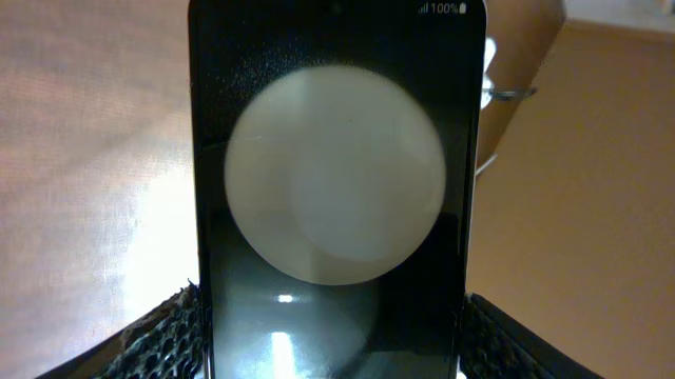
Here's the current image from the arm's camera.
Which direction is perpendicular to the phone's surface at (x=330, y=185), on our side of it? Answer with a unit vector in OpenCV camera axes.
[0.02, 0.17, -0.99]
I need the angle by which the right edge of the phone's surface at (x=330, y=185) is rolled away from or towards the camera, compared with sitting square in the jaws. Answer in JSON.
{"direction": "away", "degrees": 2}
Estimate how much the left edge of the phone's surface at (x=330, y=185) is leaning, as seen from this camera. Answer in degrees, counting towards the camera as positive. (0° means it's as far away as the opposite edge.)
0
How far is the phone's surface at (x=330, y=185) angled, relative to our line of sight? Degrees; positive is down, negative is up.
9
